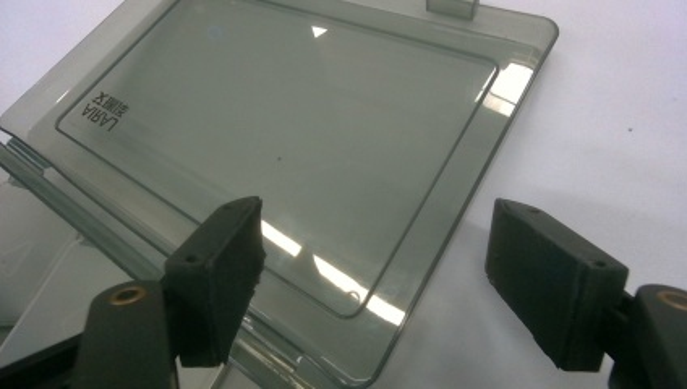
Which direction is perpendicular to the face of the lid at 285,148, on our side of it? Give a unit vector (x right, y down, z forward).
(-0.26, -0.30, -0.92)

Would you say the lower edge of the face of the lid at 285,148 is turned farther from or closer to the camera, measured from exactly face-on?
Closer to the camera.

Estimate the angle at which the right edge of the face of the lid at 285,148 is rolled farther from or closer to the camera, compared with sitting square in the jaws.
15° closer to the camera.

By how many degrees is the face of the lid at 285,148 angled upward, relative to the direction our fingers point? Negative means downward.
35

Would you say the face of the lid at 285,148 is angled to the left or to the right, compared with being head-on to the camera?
To the left.

